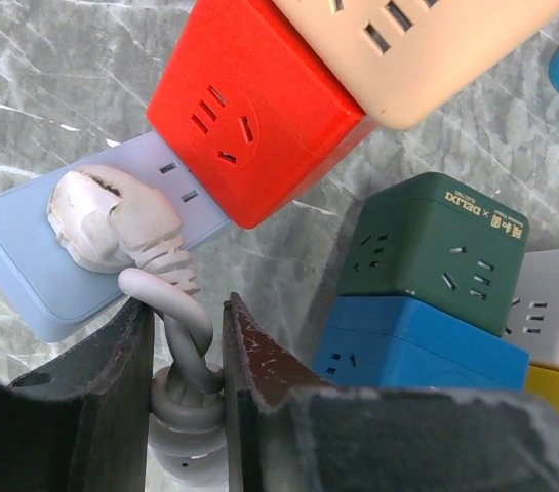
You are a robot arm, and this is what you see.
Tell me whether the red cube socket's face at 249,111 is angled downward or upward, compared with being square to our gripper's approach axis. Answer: up
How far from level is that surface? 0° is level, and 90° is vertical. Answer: 50 deg
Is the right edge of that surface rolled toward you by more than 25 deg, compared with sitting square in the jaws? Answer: yes
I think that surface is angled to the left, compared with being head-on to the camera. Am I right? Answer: yes
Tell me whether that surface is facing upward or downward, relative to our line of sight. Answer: down
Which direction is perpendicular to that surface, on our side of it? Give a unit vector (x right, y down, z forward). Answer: (-0.54, 0.42, -0.72)
